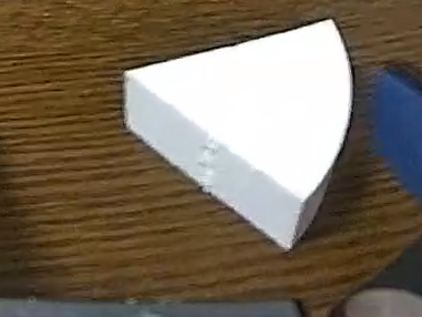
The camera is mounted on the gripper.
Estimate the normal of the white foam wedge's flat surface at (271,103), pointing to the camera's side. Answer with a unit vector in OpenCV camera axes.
x=0.04, y=-0.50, z=-0.87

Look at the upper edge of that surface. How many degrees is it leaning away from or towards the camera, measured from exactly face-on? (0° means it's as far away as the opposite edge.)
34 deg away

